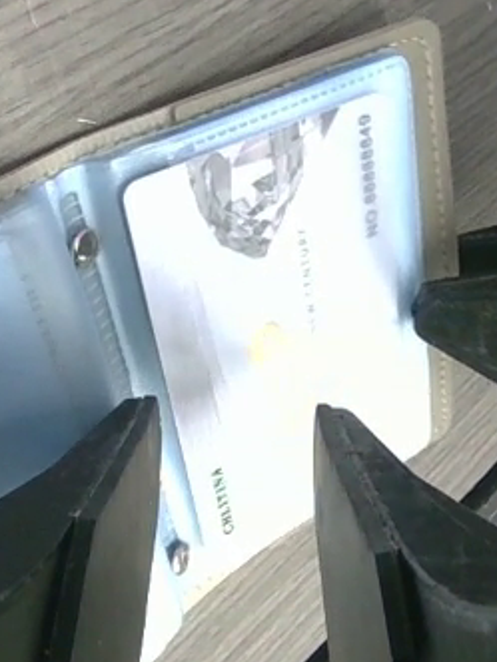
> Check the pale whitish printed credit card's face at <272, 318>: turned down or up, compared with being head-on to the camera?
Down.
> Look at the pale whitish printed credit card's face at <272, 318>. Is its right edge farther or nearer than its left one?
Farther.
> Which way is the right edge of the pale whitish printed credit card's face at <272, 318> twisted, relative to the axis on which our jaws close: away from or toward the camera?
Away from the camera.
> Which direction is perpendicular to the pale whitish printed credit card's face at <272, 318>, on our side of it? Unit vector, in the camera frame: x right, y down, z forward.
x=0.56, y=0.35, z=-0.75
